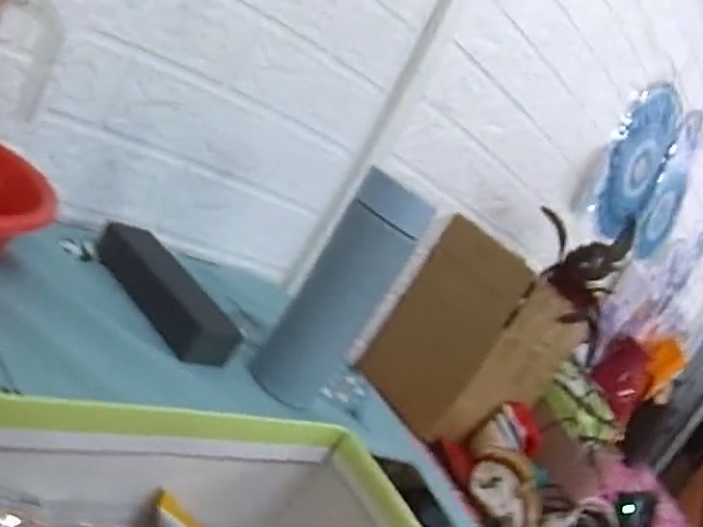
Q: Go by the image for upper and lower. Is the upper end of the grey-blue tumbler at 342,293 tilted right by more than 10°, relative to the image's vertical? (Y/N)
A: Y
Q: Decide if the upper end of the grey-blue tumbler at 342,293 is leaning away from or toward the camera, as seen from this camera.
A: Toward the camera.
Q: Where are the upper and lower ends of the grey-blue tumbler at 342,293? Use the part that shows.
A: 405,187 and 273,396
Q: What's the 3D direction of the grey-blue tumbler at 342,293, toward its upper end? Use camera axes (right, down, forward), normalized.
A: x=0.55, y=-0.82, z=-0.17
